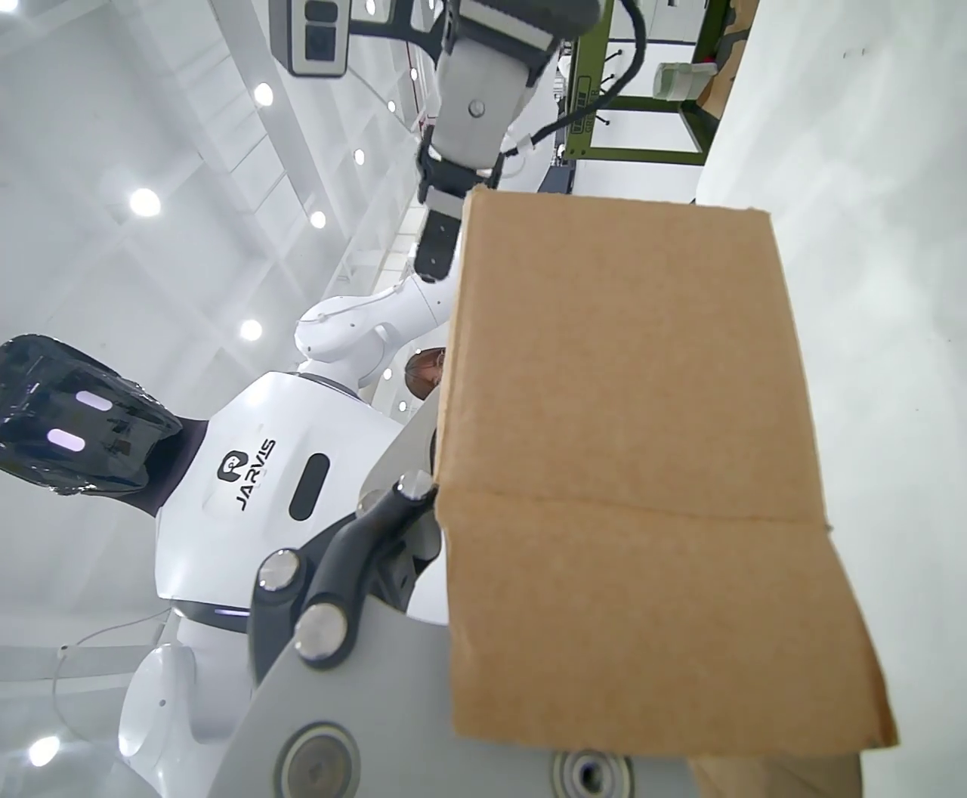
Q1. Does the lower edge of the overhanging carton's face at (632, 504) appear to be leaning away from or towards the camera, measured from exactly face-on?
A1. Towards.

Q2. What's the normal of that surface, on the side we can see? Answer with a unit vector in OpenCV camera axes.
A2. x=-0.03, y=-0.44, z=-0.90

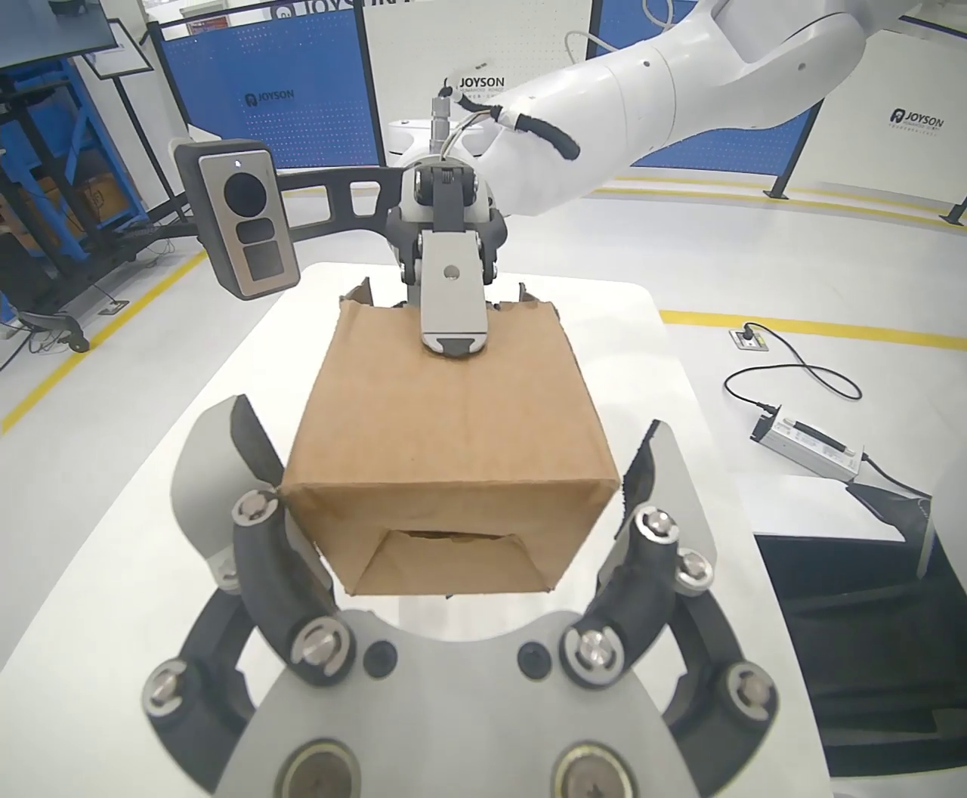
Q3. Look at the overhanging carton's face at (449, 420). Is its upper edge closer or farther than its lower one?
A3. Farther.

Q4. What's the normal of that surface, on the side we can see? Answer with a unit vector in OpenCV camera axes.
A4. x=0.05, y=-0.67, z=-0.74

